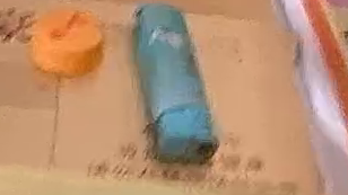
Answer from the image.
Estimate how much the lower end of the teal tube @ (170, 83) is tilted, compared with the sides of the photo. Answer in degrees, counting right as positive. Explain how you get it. Ends: lower (184, 166); upper (154, 2)
Result: 10
